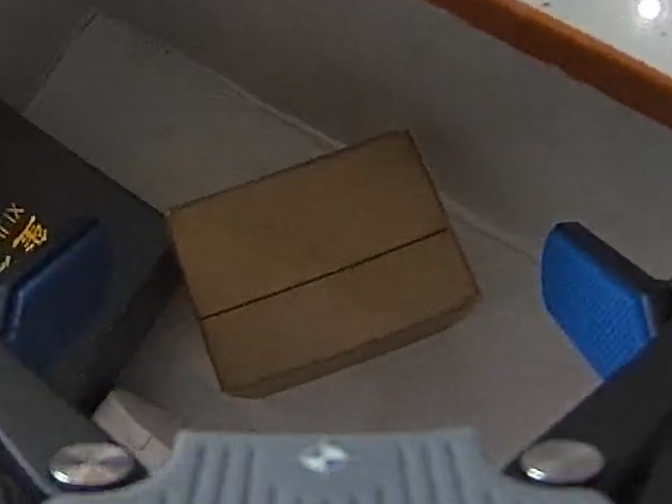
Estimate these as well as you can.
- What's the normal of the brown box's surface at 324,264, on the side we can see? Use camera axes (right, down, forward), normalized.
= [-0.02, -0.16, -0.99]
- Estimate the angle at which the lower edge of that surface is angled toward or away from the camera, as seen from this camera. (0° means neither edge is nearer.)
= toward by 9°
